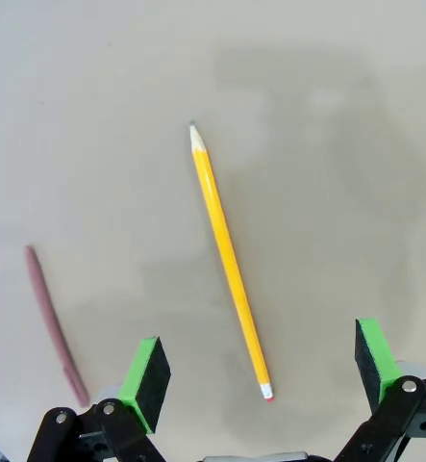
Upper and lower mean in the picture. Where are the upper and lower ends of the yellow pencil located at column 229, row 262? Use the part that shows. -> column 191, row 123 and column 270, row 400
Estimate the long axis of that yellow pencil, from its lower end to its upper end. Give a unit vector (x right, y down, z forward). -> [-0.27, -0.93, -0.24]
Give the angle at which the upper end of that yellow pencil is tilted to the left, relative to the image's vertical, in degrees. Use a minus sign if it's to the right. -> 16
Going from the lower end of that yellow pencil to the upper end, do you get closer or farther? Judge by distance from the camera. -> Closer
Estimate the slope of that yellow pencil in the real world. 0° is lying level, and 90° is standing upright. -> 0°
